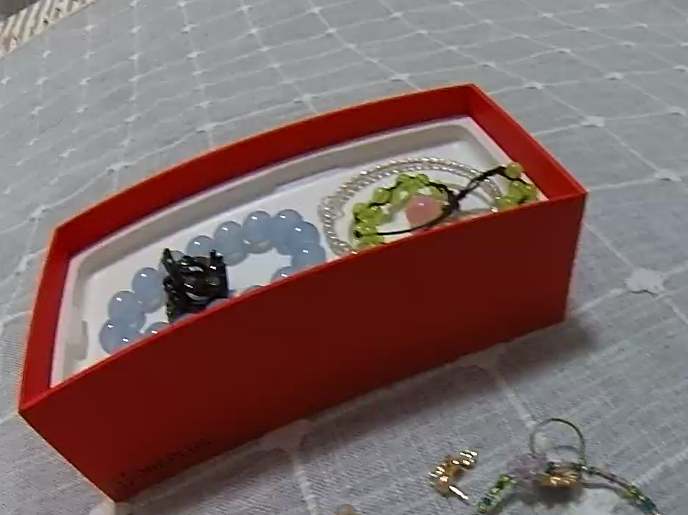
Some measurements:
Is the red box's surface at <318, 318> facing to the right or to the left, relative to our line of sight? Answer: right
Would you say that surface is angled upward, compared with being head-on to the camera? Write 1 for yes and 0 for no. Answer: 0
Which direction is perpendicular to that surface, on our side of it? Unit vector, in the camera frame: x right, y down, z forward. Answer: x=0.24, y=0.58, z=-0.78
